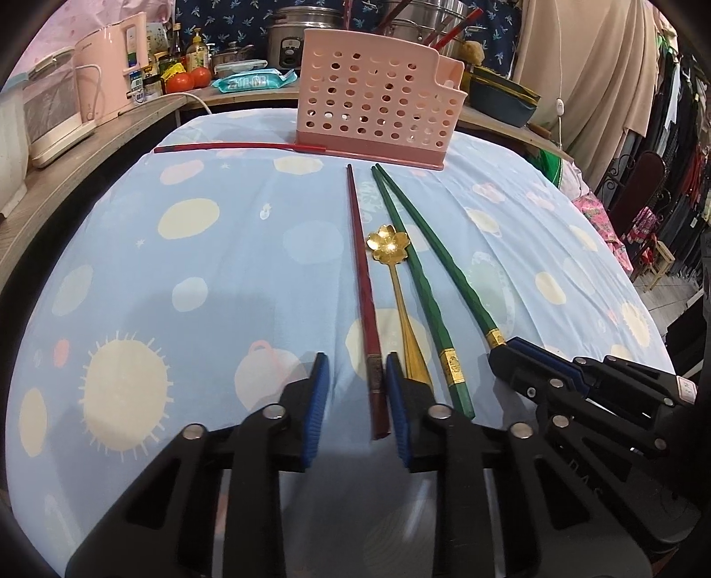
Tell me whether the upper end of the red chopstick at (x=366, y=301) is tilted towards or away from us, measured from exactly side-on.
away
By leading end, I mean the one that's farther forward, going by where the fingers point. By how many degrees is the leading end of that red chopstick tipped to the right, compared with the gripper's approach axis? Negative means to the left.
-6
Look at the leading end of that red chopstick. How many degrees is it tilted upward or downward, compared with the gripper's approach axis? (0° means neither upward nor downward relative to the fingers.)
37 degrees up
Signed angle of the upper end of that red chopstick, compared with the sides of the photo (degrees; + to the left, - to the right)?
7
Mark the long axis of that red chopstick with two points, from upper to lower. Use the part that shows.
(x=348, y=164) and (x=382, y=439)
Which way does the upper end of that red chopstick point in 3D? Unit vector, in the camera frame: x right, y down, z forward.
[-0.08, -0.79, 0.61]
